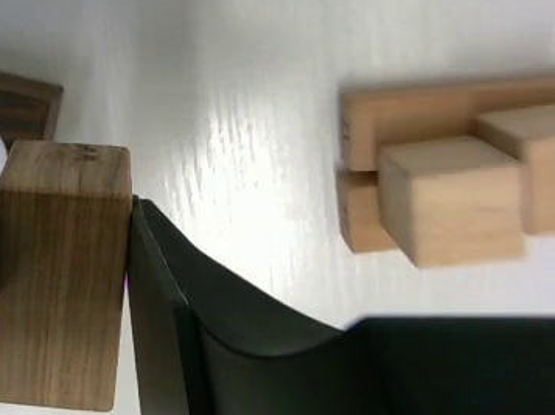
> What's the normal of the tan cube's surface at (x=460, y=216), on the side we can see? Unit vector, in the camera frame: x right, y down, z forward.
[0.15, 0.35, -0.93]
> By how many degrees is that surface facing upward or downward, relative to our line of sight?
22 degrees down
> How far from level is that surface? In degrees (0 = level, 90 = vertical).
1 degree
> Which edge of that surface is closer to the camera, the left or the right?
left
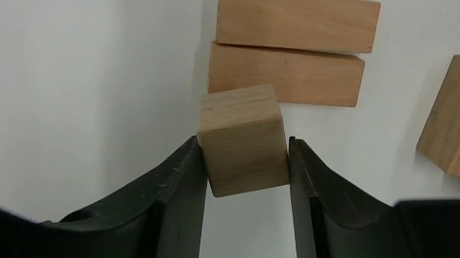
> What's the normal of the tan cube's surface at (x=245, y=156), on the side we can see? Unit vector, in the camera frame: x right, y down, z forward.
[0.02, 0.45, -0.89]
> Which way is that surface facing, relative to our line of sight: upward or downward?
down
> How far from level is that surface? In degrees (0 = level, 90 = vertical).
4 degrees
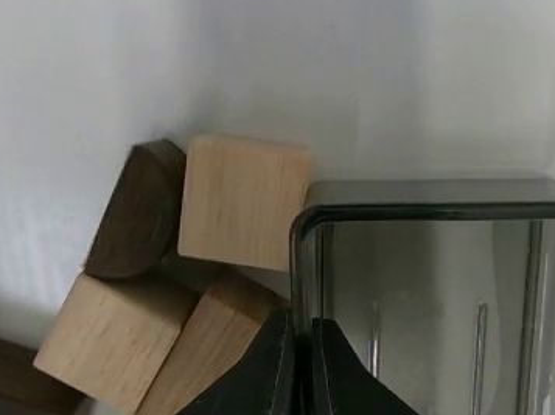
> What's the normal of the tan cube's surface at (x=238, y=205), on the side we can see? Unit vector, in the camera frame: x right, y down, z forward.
[-0.14, 0.06, -0.99]
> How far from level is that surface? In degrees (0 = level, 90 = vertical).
7 degrees
